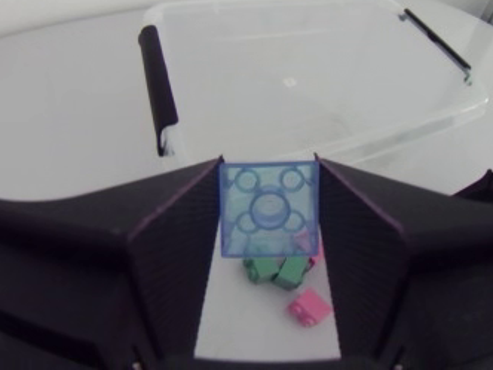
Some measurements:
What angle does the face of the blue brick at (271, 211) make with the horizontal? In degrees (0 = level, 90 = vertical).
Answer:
35 deg
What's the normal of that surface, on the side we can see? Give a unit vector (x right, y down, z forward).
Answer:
[-0.06, 0.06, -1.00]
